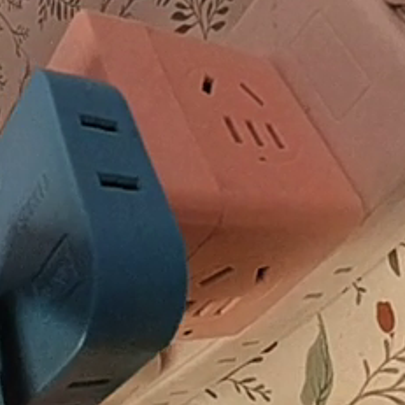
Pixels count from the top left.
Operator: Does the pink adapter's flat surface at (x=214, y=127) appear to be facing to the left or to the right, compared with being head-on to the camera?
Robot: To the right.
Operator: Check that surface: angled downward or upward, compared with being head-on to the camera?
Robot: Upward.
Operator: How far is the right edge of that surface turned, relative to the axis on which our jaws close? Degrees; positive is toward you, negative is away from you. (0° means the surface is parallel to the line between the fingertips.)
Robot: -30
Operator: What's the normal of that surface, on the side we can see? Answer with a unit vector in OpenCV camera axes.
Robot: [0.49, -0.55, -0.68]
